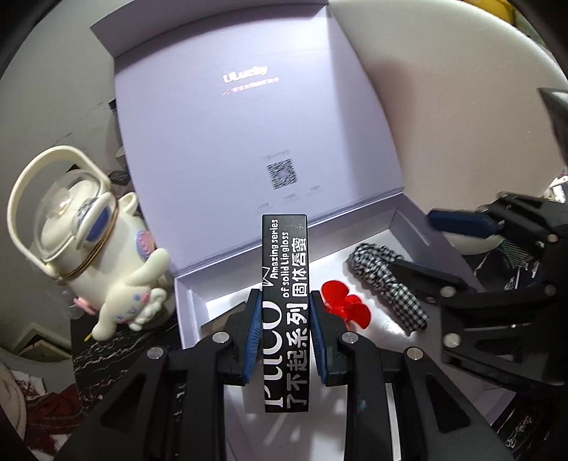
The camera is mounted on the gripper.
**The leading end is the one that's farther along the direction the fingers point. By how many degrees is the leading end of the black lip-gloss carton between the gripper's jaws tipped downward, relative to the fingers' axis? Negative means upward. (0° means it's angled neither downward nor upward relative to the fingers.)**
-55

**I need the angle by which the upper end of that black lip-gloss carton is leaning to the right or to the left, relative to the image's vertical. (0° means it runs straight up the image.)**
1° to the left

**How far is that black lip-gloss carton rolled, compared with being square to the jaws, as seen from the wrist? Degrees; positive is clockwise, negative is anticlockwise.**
-1

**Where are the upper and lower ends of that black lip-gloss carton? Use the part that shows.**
<283, 214> and <287, 413>

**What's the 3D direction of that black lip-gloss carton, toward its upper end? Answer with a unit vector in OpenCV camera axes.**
(-0.02, -0.92, 0.38)

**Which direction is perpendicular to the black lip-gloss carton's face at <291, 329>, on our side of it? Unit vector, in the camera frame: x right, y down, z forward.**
(0.04, -0.40, -0.92)

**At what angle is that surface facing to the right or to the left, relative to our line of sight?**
4° to the right

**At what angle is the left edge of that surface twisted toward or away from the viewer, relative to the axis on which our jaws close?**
1° toward the viewer

